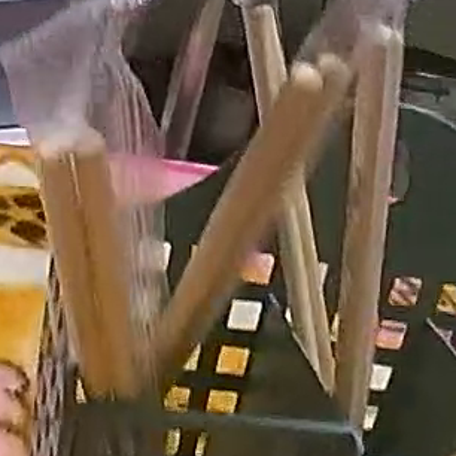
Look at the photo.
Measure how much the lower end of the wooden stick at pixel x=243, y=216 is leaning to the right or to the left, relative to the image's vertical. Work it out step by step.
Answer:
Ends: lower x=154, y=377; upper x=335, y=57
Result: To the left by 29 degrees.
